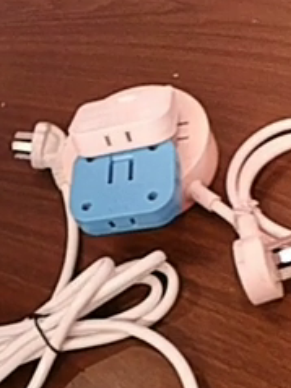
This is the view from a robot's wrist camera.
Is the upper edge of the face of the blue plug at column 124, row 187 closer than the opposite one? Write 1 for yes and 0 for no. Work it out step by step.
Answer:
Normal (right, down, forward): x=-0.30, y=-0.54, z=-0.78
Result: 0
